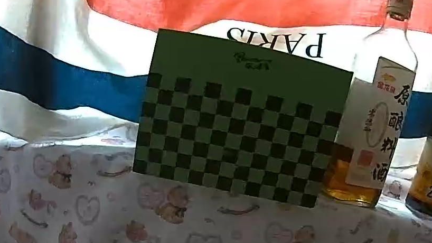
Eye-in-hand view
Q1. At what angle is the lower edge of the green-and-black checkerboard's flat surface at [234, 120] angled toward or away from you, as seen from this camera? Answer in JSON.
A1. {"direction": "away", "degrees": 7}

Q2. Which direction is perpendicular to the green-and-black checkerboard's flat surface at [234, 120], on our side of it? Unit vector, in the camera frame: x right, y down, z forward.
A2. [-0.08, 0.12, -0.99]

